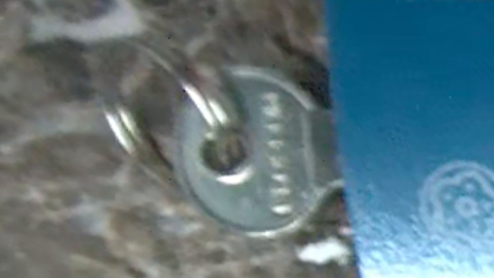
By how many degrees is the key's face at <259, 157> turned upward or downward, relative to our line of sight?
11 deg up
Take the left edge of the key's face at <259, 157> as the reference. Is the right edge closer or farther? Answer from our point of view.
closer
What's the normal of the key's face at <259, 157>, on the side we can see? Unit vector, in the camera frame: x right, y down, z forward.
[-0.50, -0.18, -0.85]
